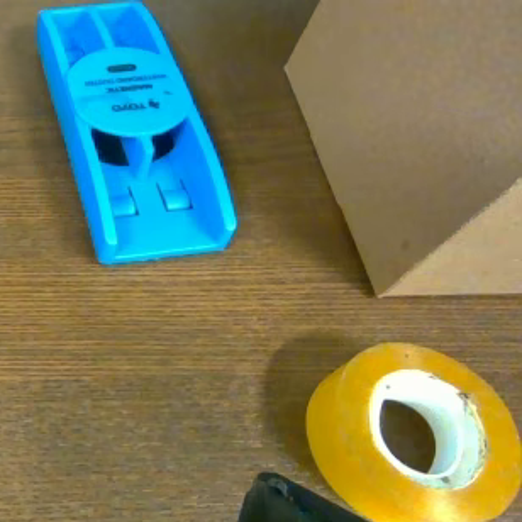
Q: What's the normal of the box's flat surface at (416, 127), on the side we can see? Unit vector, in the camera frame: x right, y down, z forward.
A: [-0.89, 0.05, -0.45]
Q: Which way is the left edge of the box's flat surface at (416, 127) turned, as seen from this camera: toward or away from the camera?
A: Away
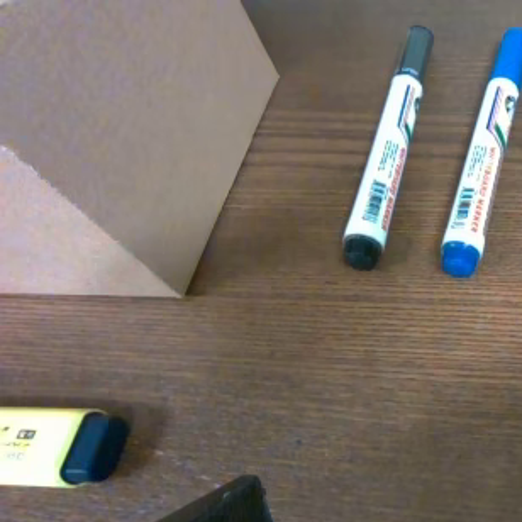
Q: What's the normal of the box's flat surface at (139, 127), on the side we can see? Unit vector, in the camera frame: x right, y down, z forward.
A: [0.86, 0.01, -0.51]
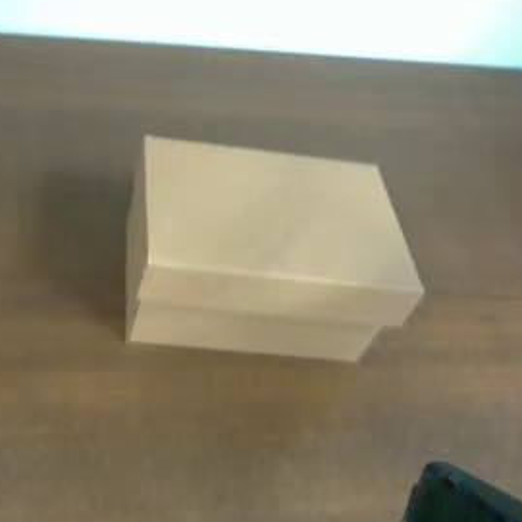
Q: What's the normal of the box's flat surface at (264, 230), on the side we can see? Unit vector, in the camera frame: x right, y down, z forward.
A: [0.31, -0.65, -0.70]
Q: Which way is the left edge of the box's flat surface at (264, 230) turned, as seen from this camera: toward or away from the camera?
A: Toward
